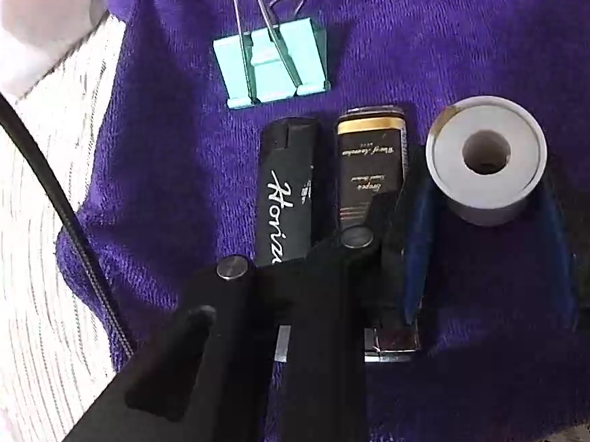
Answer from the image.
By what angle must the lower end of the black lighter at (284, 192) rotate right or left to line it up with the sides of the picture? Turn it right by 2°
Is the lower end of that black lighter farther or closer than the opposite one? Closer
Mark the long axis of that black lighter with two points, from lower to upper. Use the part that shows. (283, 269) and (289, 114)
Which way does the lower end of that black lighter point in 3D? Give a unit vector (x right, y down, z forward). (-0.04, 0.98, -0.19)
